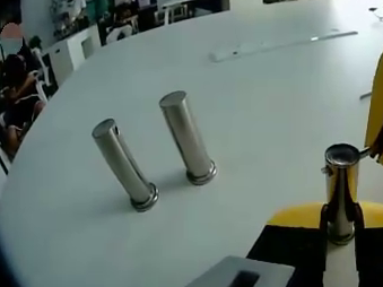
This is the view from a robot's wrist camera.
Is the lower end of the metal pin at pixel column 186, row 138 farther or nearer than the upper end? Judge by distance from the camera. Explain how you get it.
Ends: lower column 207, row 181; upper column 169, row 93
Axis, upper to lower (right, down, forward): [0.33, 0.75, 0.57]
Result: Farther
